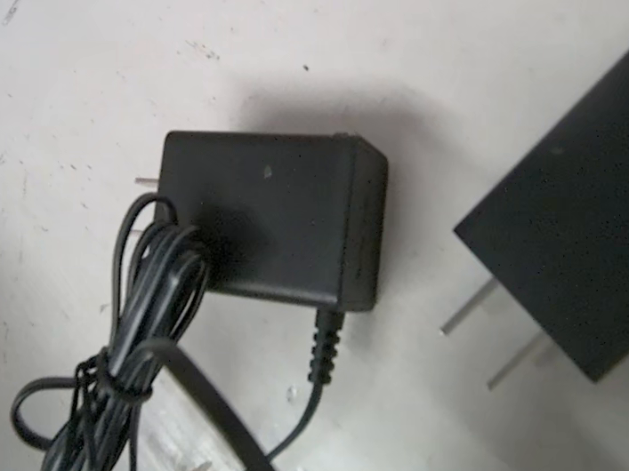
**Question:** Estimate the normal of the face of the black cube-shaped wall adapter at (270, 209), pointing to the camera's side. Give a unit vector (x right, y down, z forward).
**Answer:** (-0.36, -0.10, -0.93)

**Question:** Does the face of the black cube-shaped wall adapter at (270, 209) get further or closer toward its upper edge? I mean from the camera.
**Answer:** Further

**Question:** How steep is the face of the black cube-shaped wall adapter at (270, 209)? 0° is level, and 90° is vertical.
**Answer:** 2 degrees

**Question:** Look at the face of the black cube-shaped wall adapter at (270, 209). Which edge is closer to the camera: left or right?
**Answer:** Right

